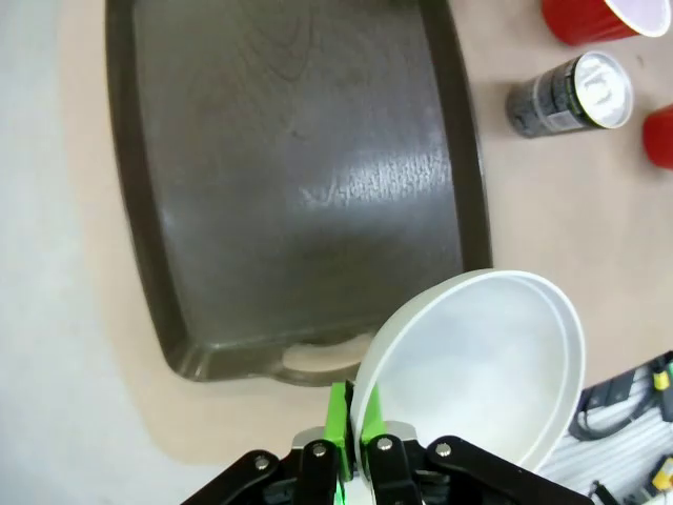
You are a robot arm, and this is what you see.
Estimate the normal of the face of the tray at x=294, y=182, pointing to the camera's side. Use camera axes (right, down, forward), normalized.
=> [0.00, 0.20, -0.98]
